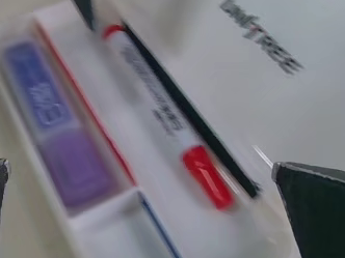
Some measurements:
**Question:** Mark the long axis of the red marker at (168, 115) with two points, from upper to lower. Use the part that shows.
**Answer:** (110, 25) and (226, 208)

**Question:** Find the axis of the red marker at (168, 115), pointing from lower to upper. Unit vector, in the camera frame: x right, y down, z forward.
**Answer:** [-0.48, -0.77, 0.43]

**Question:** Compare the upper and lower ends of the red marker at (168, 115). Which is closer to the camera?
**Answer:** lower

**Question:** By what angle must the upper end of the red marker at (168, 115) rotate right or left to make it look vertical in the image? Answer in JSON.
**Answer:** {"turn": "right", "degrees": 32}

